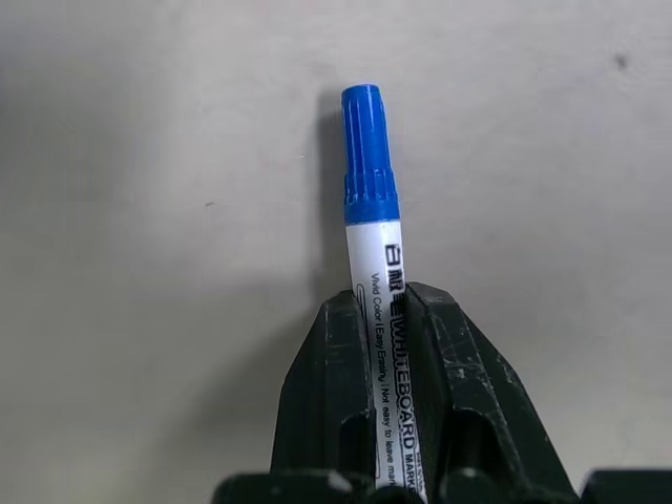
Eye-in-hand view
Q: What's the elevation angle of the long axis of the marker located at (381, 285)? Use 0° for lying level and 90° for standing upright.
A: 2°
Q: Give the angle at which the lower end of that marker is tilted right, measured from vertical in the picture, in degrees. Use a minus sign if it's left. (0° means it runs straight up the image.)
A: 6
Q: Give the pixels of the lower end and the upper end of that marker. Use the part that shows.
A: (403, 502) and (360, 85)
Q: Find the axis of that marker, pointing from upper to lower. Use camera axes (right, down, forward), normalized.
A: (0.11, 0.99, 0.07)
